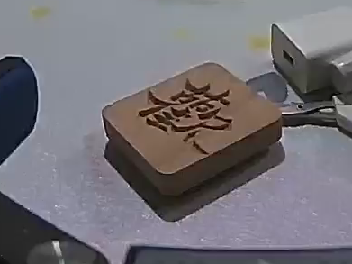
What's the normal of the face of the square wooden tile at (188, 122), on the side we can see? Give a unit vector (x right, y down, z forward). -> (-0.07, -0.75, -0.65)
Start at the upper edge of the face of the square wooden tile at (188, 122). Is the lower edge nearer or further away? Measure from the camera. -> nearer
